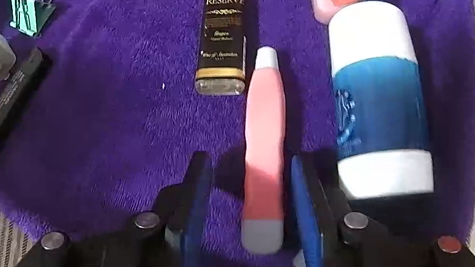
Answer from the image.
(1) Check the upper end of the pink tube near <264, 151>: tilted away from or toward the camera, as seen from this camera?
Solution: away
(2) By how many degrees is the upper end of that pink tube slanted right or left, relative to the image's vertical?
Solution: 0 deg
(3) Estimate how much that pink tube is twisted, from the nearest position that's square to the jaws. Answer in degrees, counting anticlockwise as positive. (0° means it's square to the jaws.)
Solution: -1
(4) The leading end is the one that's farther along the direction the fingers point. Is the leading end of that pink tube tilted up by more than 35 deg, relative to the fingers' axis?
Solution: yep
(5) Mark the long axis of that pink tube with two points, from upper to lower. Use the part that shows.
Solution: <264, 46> and <263, 254>
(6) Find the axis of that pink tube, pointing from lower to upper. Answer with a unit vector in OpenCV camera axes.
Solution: (0.03, -0.96, 0.27)
